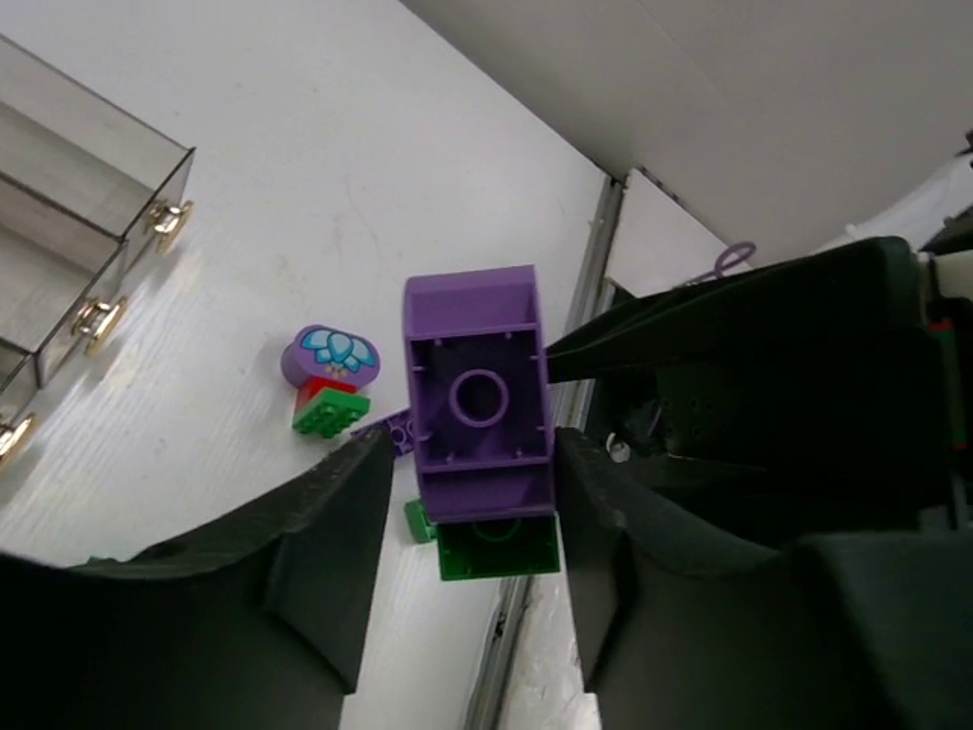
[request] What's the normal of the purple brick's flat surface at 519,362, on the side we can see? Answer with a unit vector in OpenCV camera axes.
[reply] (-0.06, 0.00, -1.00)
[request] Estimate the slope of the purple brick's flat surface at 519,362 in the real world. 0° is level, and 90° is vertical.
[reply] 42 deg
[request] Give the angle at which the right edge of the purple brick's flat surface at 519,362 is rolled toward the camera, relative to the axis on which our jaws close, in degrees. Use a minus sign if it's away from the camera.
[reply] 3
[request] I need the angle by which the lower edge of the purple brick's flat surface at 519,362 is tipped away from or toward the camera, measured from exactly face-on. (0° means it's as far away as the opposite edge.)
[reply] 0 deg
